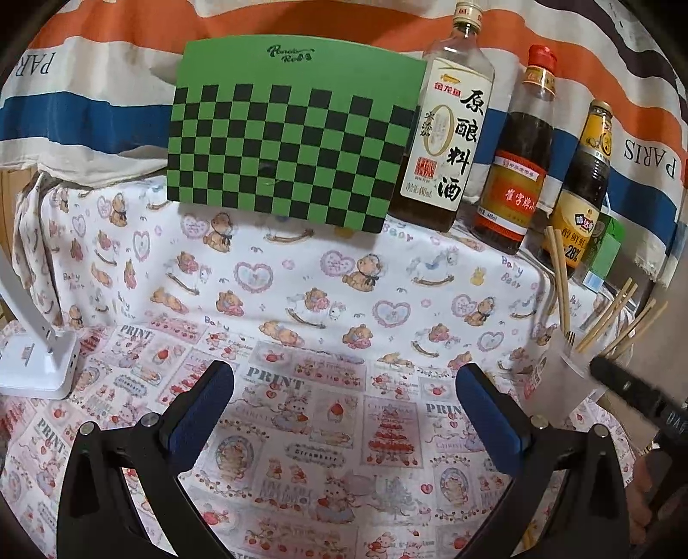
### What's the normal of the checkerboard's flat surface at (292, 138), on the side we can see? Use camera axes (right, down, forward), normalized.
(-0.02, 0.52, -0.85)

